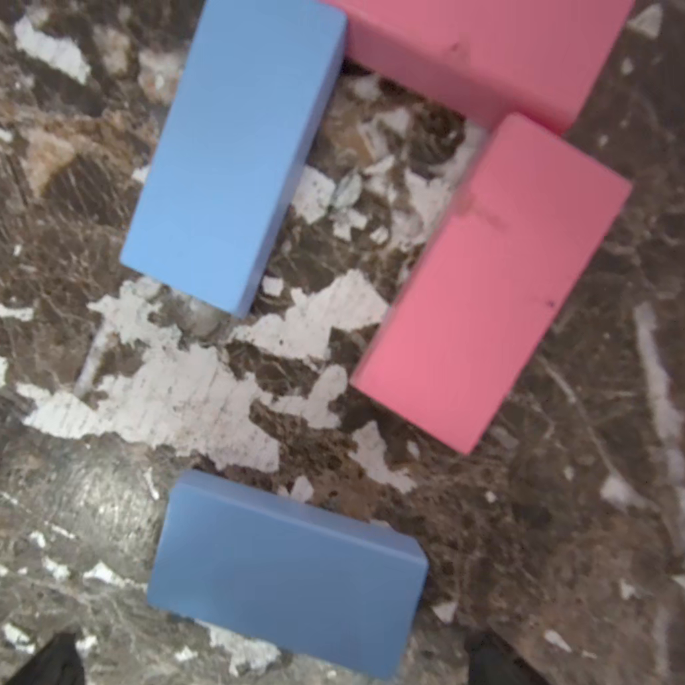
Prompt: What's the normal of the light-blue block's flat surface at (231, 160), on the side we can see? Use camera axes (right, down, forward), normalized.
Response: (0.09, -0.01, -1.00)

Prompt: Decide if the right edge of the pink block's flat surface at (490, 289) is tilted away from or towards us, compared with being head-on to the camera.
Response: Away from us.

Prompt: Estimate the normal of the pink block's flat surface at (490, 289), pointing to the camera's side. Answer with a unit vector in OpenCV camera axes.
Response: (0.09, -0.01, -1.00)

